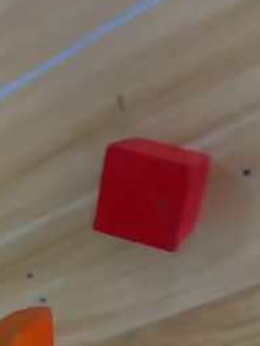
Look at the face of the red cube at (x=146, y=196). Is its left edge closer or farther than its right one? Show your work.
Normal (right, down, forward): x=-0.29, y=0.15, z=-0.94
Result: farther

